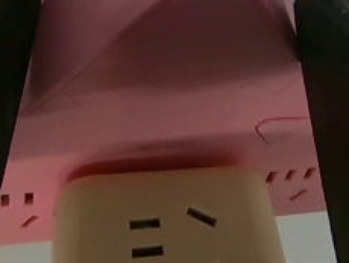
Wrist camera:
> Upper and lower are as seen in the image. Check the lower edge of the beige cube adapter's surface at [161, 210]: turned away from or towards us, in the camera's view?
Towards
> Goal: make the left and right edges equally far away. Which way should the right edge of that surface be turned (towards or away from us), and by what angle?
Turn it towards us by 4°
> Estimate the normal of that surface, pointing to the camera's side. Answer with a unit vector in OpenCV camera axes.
(0.08, -0.53, -0.84)
